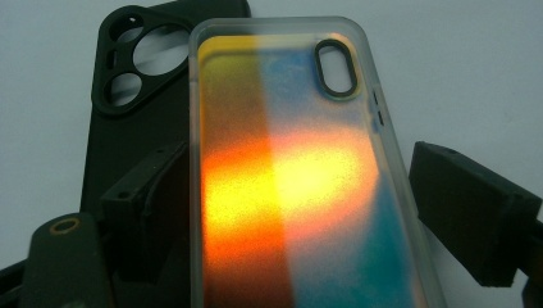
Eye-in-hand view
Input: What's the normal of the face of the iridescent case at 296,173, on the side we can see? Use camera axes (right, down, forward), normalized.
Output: [-0.01, -0.32, -0.95]
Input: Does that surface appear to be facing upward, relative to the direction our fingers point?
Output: Yes.
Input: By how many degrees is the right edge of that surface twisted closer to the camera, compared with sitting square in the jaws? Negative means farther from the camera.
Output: 1
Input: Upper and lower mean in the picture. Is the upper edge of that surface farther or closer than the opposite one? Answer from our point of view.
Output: Farther.
